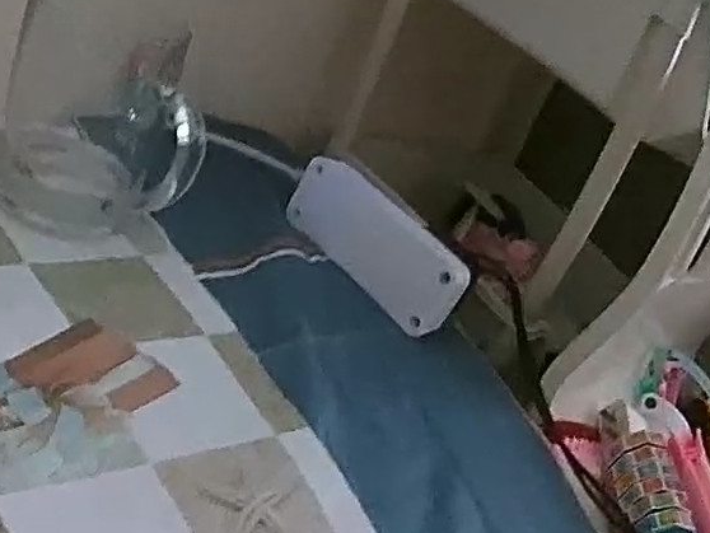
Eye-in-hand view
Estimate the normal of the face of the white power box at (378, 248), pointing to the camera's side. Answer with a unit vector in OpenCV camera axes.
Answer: (-0.38, -0.02, -0.92)
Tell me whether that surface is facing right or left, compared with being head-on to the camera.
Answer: Left.
